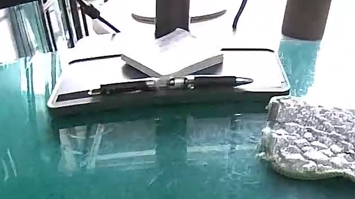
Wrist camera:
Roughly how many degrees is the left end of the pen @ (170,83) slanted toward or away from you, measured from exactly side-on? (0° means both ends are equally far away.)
4° away from me

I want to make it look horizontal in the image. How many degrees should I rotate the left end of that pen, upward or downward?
turn it 4° upward

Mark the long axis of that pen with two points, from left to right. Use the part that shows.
(88,92) and (253,80)

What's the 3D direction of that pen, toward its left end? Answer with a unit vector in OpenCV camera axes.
x=-1.00, y=0.03, z=0.04

